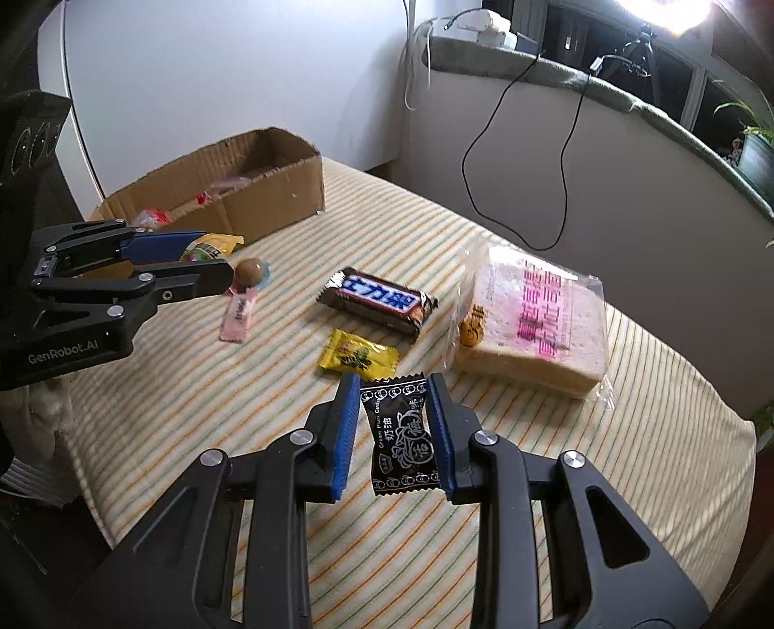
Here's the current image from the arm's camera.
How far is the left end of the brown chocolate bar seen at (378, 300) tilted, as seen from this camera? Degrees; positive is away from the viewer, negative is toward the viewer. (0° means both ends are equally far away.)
20
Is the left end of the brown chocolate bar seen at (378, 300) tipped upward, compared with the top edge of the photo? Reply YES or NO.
YES
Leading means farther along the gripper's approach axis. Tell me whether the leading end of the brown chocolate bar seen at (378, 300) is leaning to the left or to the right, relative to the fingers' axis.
To the left.
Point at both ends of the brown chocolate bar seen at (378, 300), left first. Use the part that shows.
(323, 279) and (432, 320)
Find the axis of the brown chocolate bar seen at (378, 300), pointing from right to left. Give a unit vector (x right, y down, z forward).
x=-0.89, y=-0.35, z=0.28
